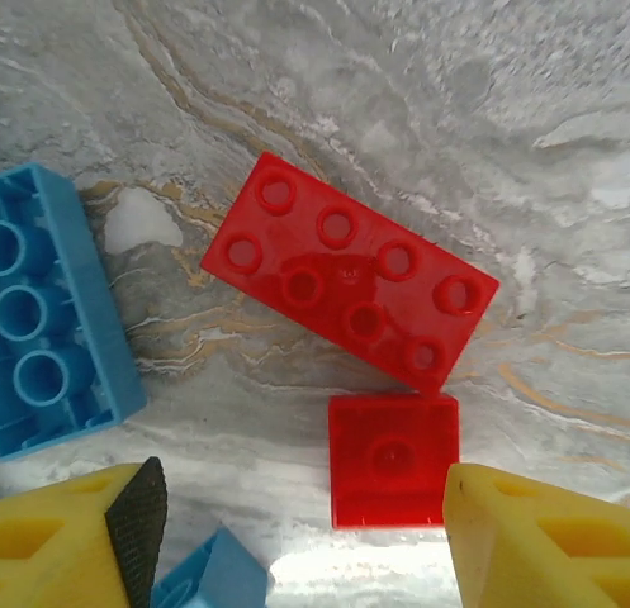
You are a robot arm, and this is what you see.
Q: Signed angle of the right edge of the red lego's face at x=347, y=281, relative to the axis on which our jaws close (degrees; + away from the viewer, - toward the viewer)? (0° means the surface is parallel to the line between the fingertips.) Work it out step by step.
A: Normal (right, down, forward): [0.00, 0.04, -1.00]
Line between the fingertips: [1.00, 0.00, 0.03]
Result: -1
